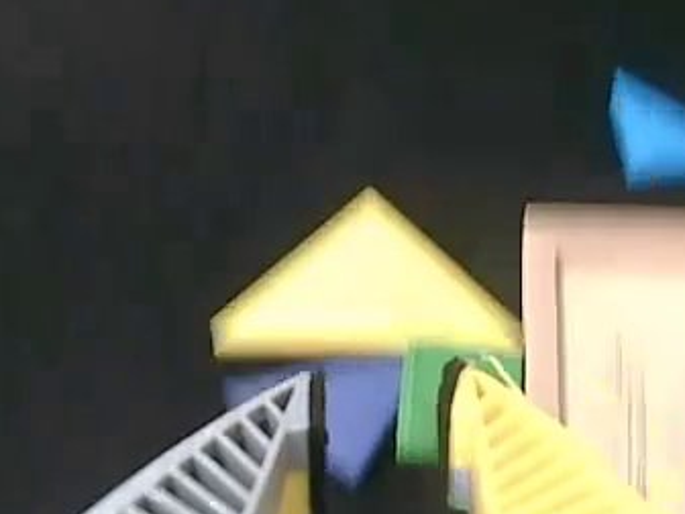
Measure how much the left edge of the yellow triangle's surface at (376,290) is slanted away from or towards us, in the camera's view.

Away by 2°.

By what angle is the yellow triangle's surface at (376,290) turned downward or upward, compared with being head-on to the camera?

Up by 18°.

